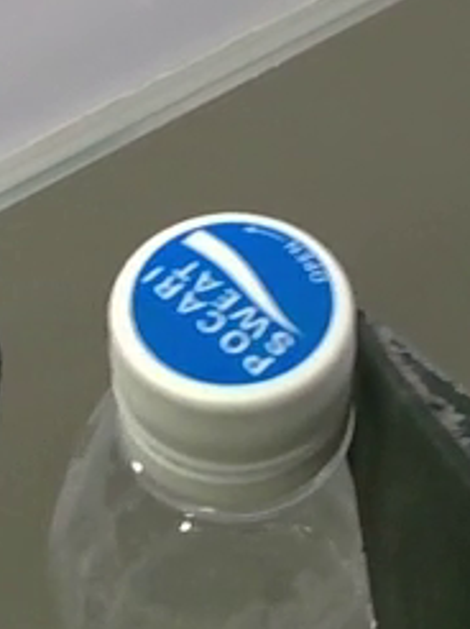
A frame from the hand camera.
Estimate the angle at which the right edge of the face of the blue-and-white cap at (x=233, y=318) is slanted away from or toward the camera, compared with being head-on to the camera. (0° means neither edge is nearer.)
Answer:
toward by 3°
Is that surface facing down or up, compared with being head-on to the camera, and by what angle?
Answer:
up by 32°
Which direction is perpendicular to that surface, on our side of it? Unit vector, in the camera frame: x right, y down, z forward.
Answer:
x=-0.04, y=-0.53, z=-0.84
